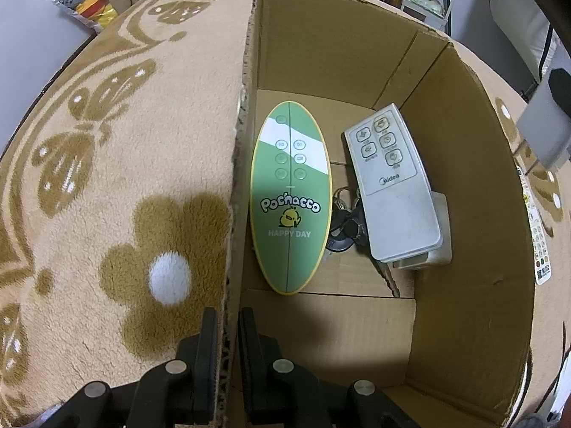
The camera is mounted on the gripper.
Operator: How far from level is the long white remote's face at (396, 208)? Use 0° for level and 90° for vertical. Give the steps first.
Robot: Normal (right, down, forward): x=-0.67, y=-0.20, z=-0.72
Up: x=0.09, y=-0.34, z=-0.94
Result: 47 degrees
